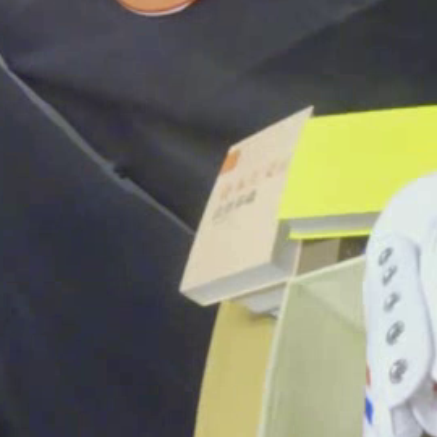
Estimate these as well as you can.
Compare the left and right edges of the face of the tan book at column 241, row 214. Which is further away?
left

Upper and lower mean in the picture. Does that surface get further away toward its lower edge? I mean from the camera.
no

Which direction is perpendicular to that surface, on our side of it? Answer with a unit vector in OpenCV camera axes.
x=-0.73, y=-0.52, z=-0.44

